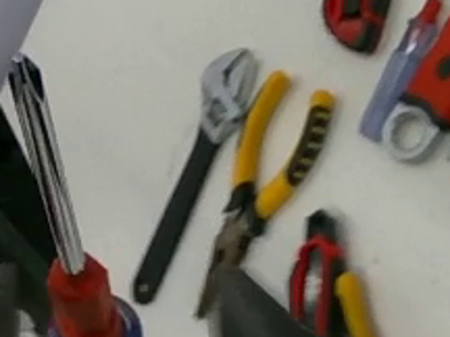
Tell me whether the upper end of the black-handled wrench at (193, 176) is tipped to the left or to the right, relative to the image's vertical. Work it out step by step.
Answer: Ends: upper (246, 49); lower (140, 303)
Result: Right.
